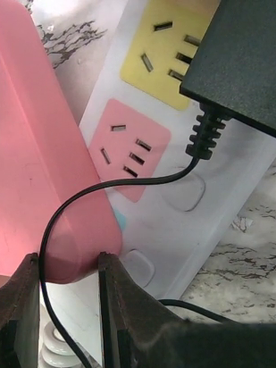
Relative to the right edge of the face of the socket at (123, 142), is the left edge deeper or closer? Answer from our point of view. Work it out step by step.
Normal (right, down, forward): [-0.47, 0.10, -0.88]
Result: Deeper.
